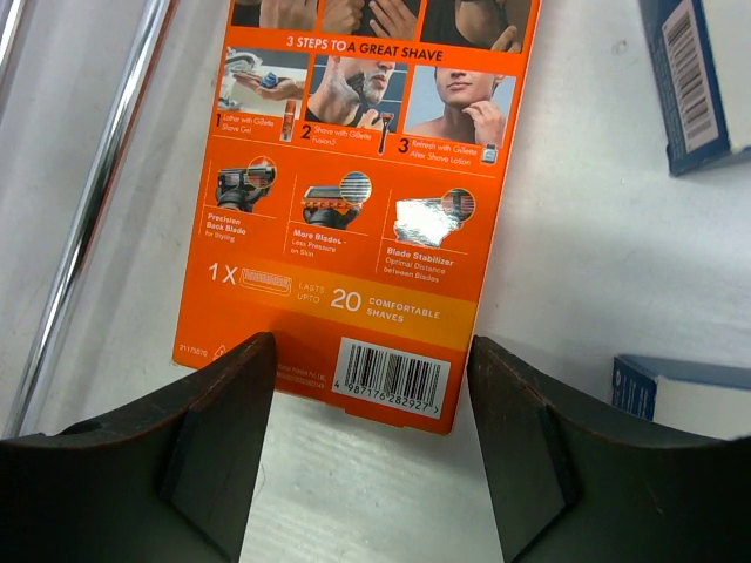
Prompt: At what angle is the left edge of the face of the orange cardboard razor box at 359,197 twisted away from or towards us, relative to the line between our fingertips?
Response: 13 deg away.

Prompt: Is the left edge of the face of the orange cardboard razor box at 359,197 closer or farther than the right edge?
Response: Farther.

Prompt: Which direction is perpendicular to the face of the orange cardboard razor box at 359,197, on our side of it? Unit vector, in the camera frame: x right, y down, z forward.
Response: x=-0.21, y=0.02, z=-0.98

